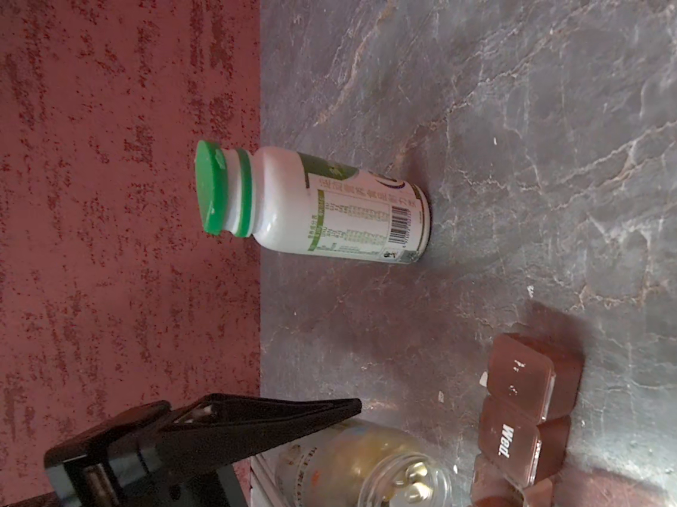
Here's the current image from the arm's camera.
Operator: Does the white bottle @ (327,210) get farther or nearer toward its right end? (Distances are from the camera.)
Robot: Farther
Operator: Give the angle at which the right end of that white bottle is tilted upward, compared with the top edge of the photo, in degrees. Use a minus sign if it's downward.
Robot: -12
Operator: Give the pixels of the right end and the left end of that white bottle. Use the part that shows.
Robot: (429,231) and (194,183)
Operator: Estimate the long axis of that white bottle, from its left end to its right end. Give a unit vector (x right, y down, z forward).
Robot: x=0.96, y=0.09, z=0.26
